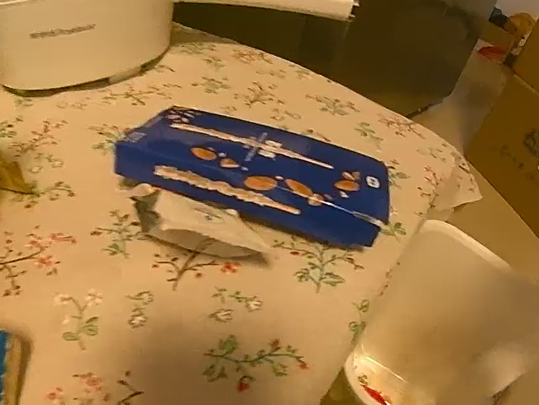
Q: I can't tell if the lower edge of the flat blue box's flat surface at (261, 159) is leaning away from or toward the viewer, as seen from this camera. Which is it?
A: Toward.
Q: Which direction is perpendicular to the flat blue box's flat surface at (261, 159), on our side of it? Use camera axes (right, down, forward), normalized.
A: x=0.22, y=-0.80, z=-0.55
